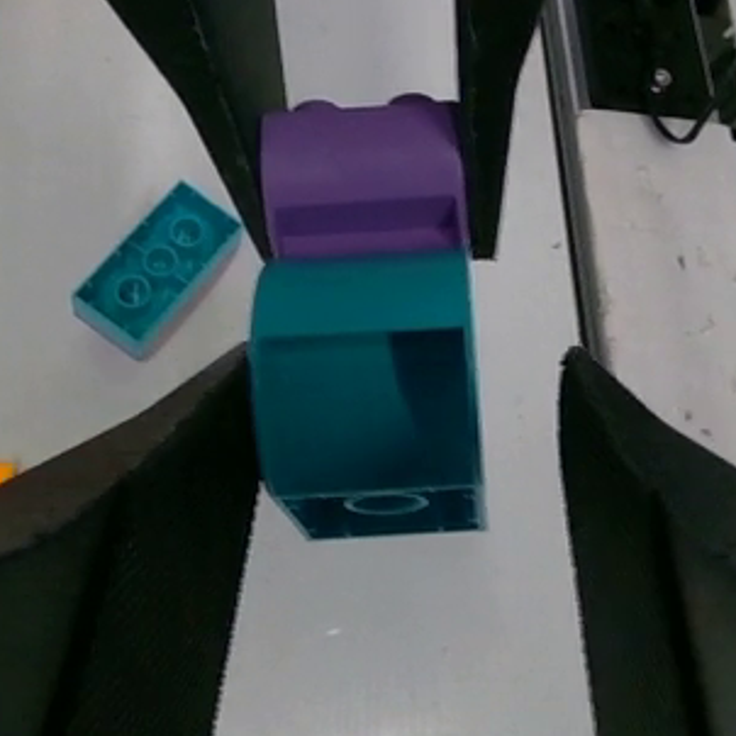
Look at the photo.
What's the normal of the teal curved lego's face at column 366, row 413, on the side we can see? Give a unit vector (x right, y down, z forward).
(-0.07, 0.33, -0.94)
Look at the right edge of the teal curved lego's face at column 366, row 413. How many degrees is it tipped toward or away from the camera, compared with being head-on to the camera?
4 deg toward.
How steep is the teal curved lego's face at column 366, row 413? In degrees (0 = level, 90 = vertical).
39 deg.
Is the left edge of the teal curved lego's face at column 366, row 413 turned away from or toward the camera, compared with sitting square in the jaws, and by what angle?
1 deg toward.
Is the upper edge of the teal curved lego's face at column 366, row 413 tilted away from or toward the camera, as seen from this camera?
Toward.
